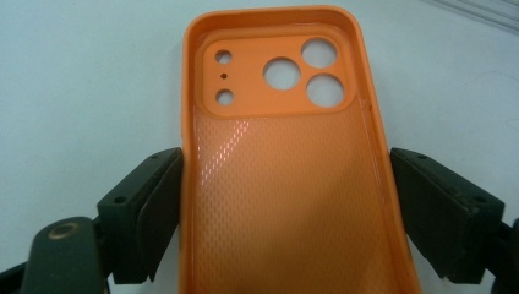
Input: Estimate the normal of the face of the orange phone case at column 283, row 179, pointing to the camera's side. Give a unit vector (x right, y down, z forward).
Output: (0.00, -0.32, -0.95)
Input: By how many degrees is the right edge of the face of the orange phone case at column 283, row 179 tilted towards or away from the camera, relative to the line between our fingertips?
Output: 0 degrees
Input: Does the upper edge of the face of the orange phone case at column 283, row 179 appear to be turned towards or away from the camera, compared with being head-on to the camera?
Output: away
